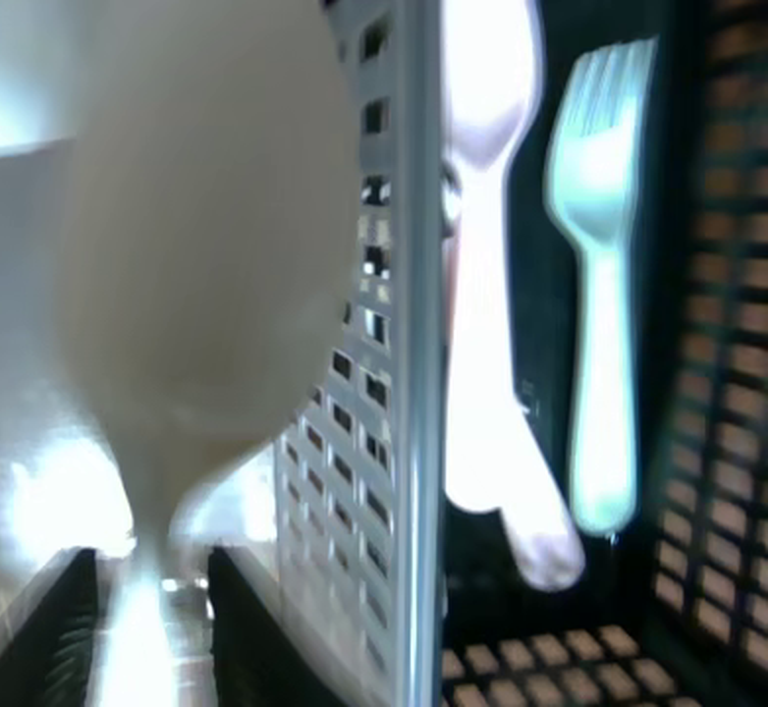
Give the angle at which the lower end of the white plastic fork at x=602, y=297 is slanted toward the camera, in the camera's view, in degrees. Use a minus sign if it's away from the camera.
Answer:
-17
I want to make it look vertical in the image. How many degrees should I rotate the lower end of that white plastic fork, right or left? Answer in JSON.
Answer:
{"turn": "left", "degrees": 2}
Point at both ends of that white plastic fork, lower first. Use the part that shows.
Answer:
x=608, y=536 and x=595, y=49
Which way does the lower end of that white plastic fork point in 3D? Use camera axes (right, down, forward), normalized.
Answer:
x=0.11, y=0.94, z=0.31
